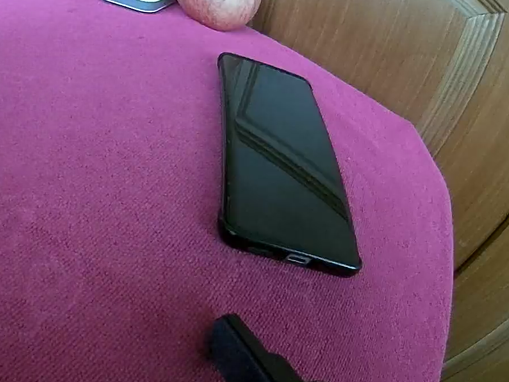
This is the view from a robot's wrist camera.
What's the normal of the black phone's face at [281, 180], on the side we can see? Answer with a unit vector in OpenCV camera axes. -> (0.42, -0.63, -0.66)
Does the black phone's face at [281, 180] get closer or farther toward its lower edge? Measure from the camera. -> closer
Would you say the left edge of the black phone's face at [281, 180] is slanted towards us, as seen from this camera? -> yes
